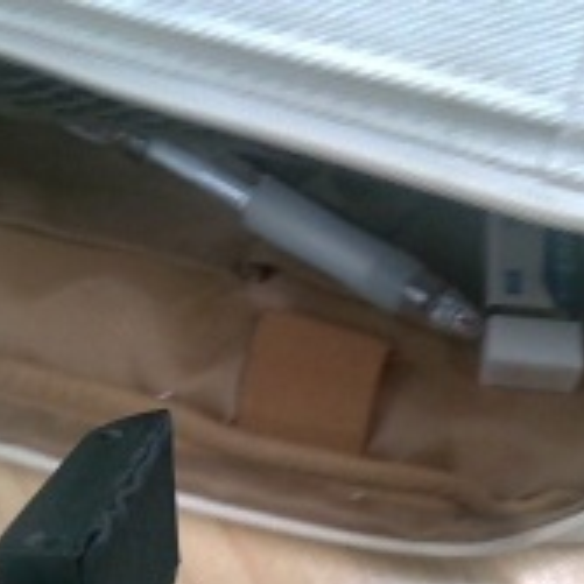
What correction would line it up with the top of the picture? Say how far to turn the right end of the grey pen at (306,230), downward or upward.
turn it 30 degrees upward

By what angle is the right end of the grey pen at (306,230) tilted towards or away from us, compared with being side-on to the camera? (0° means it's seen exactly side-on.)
27 degrees towards us

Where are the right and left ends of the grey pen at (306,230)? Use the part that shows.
(482,331) and (117,122)

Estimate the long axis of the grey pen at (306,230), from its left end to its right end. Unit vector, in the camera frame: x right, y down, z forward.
[0.78, 0.47, -0.40]

